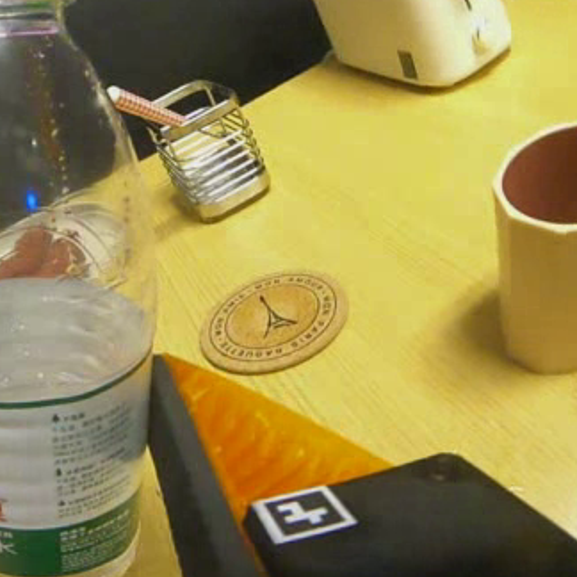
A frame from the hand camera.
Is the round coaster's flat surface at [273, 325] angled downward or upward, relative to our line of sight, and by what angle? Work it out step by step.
Normal (right, down, forward): [-0.22, -0.73, -0.64]
Result: Up by 45°
